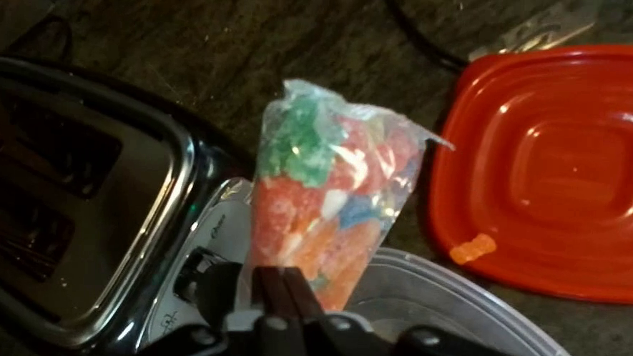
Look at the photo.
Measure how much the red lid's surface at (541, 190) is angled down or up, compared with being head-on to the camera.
21 deg up.
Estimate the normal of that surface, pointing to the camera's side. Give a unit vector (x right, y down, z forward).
x=-0.22, y=-0.38, z=-0.90
